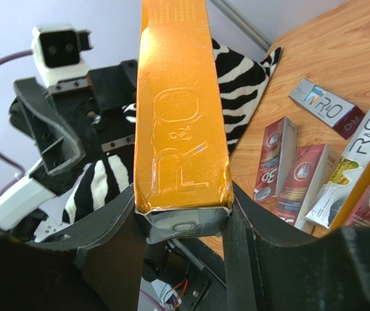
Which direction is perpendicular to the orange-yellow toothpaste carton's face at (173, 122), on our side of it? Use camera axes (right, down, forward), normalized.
x=-0.05, y=-0.45, z=-0.89
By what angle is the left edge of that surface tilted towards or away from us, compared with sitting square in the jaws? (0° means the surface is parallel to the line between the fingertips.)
away by 2°
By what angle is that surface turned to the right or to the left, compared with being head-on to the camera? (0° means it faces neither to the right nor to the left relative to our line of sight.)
left by 6°
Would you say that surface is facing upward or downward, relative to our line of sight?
up
